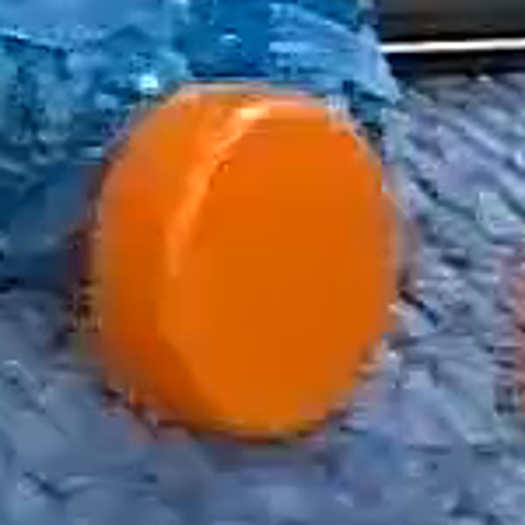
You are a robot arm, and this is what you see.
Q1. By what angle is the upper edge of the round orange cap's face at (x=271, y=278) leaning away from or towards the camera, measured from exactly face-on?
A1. Towards by 8 degrees.

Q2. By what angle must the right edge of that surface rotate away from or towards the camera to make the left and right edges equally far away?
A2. Turn it towards the camera by 45 degrees.

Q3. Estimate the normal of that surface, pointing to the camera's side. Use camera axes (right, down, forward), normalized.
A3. (0.71, 0.09, -0.70)

